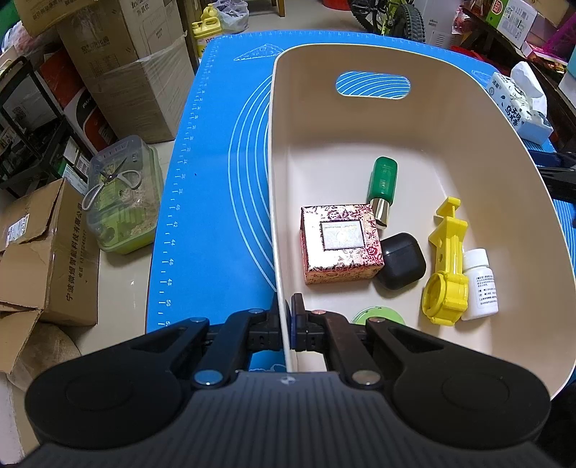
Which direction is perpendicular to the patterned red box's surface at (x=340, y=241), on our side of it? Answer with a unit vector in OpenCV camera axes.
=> x=0.00, y=-0.38, z=-0.93
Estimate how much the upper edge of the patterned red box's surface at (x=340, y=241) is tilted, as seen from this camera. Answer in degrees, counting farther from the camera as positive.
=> 21
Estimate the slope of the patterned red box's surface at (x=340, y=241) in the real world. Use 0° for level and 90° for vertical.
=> 2 degrees.
